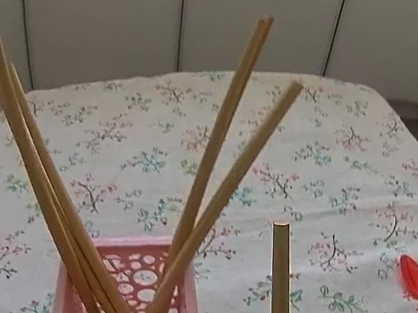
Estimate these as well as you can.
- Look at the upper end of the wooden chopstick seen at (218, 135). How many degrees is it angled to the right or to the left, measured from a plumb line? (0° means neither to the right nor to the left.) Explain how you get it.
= Ends: upper (267, 15); lower (175, 258)
Axis, lower to upper (right, down, forward): [0.33, -0.92, -0.22]
Up: [0.07, -0.80, -0.59]
Result: To the right by 15°.
